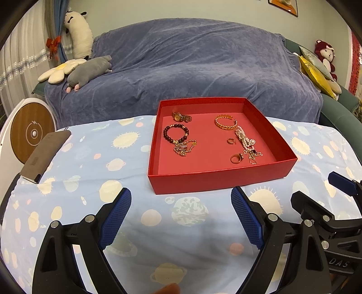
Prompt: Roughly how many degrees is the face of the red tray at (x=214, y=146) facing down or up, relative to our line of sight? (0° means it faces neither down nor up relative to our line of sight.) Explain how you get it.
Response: Normal (right, down, forward): [-0.07, -0.73, -0.68]
Result: 47 degrees up

